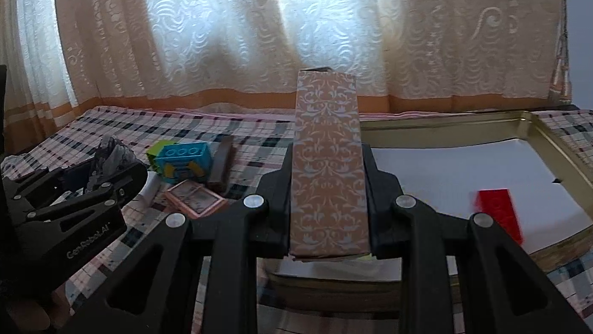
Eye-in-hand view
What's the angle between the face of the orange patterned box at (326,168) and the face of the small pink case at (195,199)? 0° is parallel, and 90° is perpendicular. 32°
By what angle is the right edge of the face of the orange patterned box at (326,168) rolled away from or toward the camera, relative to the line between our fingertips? 3° away from the camera
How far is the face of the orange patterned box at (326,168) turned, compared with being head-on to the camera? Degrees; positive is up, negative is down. 21
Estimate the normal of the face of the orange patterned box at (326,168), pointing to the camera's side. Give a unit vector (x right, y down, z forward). (-0.05, -0.36, -0.93)
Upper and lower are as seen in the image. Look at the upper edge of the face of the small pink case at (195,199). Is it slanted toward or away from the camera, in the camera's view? away from the camera
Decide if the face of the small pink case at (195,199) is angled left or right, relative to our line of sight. left
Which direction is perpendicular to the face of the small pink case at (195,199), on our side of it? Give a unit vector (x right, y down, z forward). (-0.14, -0.79, -0.59)
